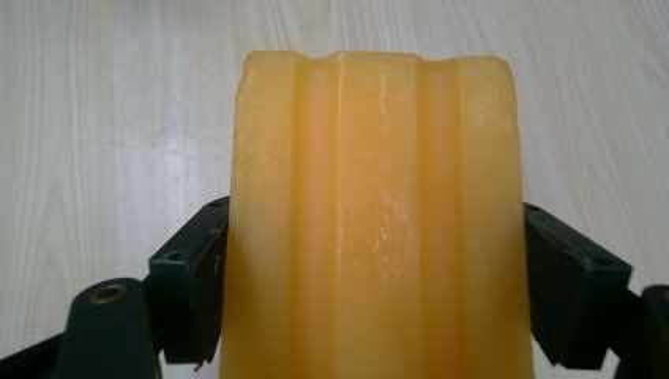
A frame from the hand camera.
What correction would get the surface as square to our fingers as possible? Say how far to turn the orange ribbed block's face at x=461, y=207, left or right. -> 0 degrees
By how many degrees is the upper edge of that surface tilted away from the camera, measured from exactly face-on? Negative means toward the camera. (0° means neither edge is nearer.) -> 4
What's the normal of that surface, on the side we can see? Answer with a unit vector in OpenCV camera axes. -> [0.00, -0.12, -0.99]
